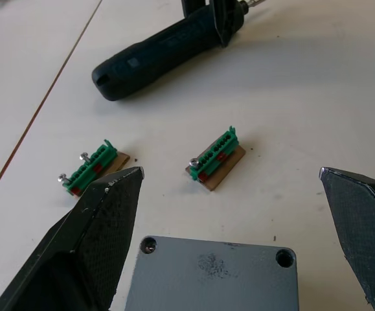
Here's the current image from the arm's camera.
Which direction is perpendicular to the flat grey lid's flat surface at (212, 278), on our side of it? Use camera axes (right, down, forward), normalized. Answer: x=-0.20, y=-0.54, z=-0.82
